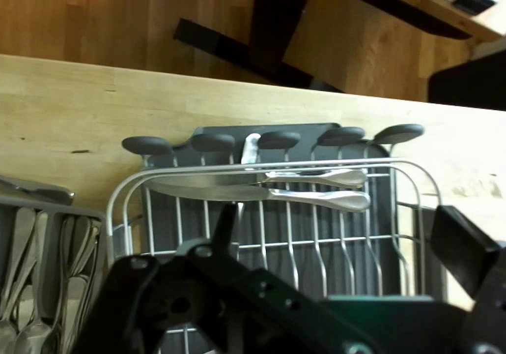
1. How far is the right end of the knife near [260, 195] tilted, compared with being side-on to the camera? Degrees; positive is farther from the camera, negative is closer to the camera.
3
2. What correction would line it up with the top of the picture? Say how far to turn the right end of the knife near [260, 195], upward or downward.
Turn it 3 deg up.
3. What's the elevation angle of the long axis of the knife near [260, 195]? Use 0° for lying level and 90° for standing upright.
1 deg.
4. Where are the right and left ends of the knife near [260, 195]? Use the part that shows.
[370, 200] and [149, 190]
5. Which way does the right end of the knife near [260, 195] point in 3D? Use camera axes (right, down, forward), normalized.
(1.00, 0.05, 0.03)
